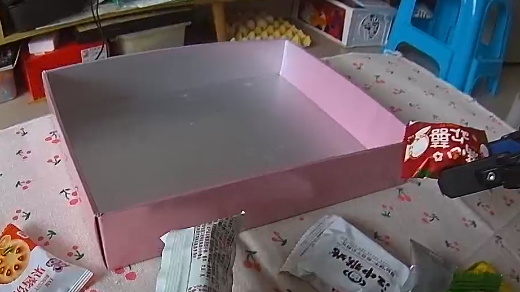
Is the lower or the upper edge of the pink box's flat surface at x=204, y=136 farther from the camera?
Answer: upper
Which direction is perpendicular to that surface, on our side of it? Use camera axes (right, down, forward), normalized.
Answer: [0.16, -0.80, -0.58]
